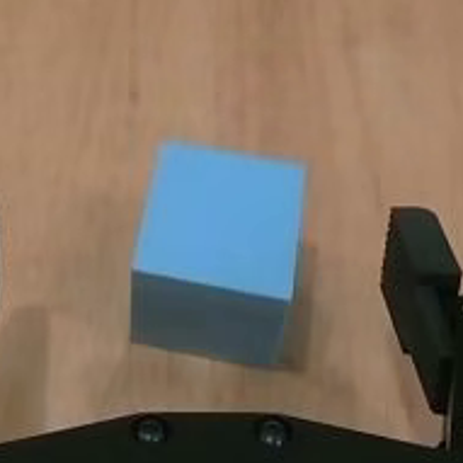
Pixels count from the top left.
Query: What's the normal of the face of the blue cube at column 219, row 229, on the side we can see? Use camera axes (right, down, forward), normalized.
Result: (0.08, -0.50, -0.86)
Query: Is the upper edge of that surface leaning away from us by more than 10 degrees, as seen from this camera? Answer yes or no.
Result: yes
